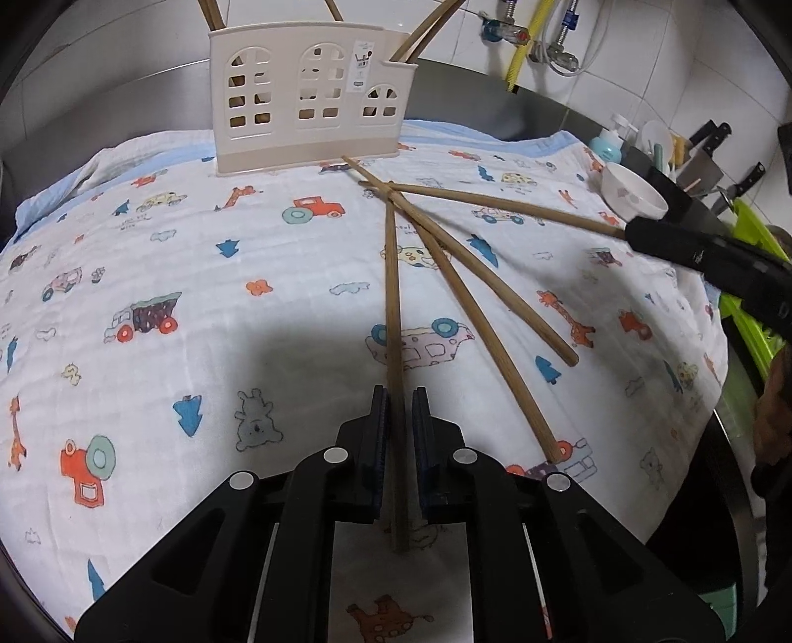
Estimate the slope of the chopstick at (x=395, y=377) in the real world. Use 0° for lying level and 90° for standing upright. 0 degrees.
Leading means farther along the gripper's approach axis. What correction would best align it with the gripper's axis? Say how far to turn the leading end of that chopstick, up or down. Turn it 37 degrees down.
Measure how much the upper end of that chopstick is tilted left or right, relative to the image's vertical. 2 degrees left.
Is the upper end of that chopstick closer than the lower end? Nope.
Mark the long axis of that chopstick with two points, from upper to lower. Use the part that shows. (x=389, y=201) and (x=402, y=552)
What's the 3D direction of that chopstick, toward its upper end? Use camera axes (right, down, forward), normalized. (-0.03, -0.80, 0.60)
